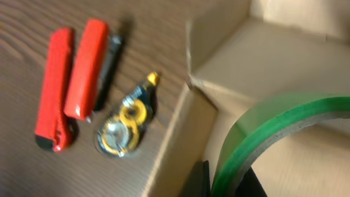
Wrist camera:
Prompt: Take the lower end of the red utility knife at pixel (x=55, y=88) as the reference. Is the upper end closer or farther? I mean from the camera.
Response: Farther

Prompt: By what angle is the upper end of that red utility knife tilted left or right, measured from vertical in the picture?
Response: Right by 6°

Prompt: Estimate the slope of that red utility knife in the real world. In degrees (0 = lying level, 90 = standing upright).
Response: 3°

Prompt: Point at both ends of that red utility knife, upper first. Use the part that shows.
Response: (x=62, y=27) and (x=48, y=152)

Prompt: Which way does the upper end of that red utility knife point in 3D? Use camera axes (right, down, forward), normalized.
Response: [-0.04, -0.96, 0.27]

